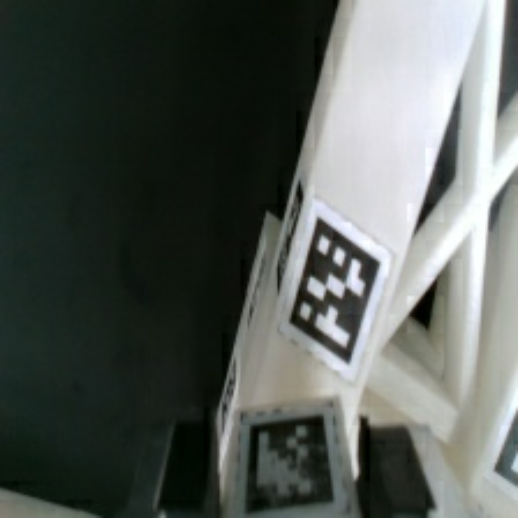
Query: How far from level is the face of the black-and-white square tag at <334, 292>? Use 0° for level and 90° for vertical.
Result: 0°
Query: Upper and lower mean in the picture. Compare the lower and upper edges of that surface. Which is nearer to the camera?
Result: upper
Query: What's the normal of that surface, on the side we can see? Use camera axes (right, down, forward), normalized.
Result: x=-0.02, y=0.29, z=-0.96
